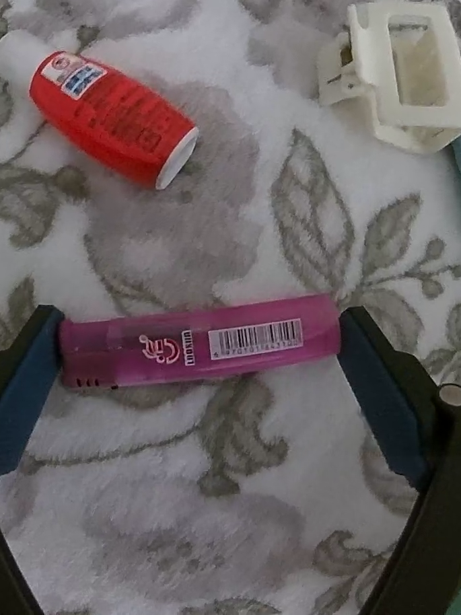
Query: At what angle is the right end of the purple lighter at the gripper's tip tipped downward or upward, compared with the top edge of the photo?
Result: upward by 8°
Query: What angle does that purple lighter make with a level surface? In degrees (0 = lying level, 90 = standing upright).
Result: 2°
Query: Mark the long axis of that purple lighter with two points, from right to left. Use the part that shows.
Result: <339, 322> and <60, 359>
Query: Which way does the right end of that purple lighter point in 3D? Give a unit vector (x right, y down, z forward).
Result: [0.98, -0.14, 0.11]
